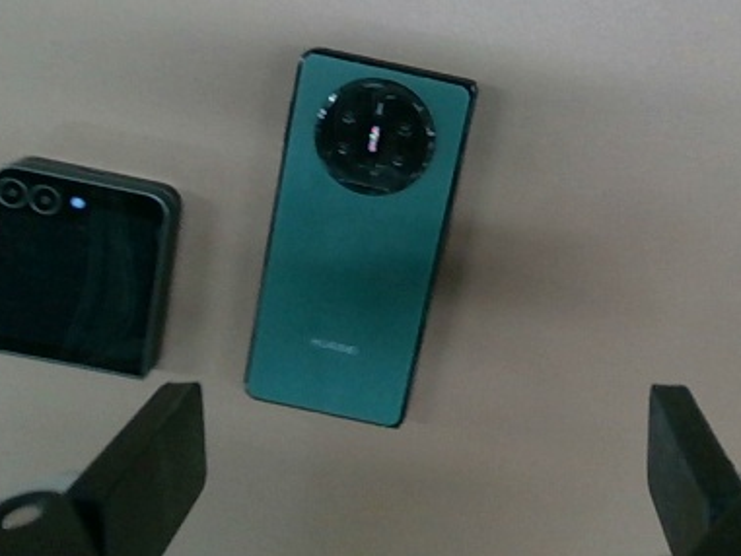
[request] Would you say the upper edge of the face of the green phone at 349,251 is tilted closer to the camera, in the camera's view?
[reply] Yes.
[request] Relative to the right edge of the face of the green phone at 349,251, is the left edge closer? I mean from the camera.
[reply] No.
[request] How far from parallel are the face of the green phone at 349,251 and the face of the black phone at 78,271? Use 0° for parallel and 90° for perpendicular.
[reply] 4 degrees.
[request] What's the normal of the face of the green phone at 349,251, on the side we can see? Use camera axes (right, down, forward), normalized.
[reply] x=-0.14, y=0.41, z=-0.90
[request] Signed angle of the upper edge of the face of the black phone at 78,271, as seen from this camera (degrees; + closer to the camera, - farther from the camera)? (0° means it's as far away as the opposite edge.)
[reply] 24
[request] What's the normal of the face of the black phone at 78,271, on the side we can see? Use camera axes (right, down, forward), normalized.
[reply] x=-0.07, y=0.40, z=-0.91
